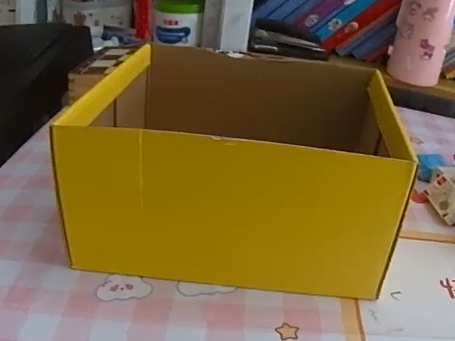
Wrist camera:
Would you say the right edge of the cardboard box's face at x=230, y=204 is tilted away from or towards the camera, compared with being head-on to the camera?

towards

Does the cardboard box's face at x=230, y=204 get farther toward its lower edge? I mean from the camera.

yes

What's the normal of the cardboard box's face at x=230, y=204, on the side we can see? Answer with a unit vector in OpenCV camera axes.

[-0.14, 0.48, -0.87]

